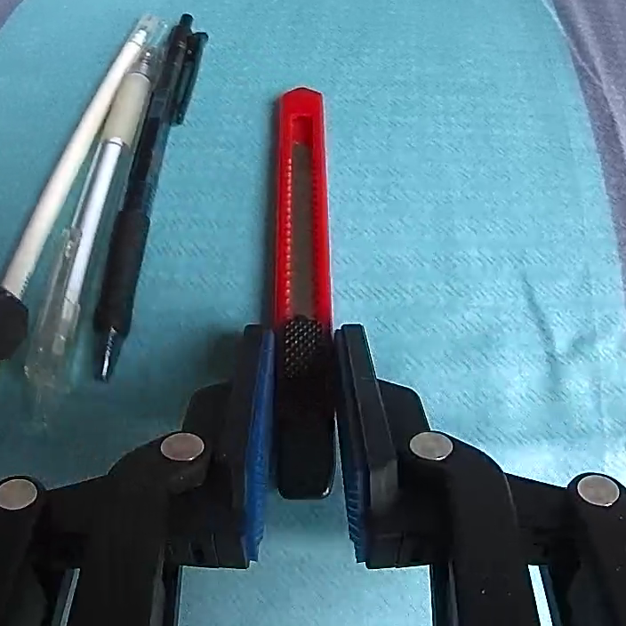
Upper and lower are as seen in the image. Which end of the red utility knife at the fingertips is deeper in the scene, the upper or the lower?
upper
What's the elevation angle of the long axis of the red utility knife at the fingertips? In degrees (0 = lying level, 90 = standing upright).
2°
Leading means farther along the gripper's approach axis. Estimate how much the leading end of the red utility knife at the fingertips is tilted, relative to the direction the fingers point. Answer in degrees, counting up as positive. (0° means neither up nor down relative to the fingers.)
37
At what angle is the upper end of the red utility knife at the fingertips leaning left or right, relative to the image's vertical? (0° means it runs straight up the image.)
left by 1°
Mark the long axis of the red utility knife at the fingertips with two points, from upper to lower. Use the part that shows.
(x=301, y=88) and (x=305, y=498)
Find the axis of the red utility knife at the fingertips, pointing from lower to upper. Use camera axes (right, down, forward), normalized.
(-0.02, -0.90, 0.44)
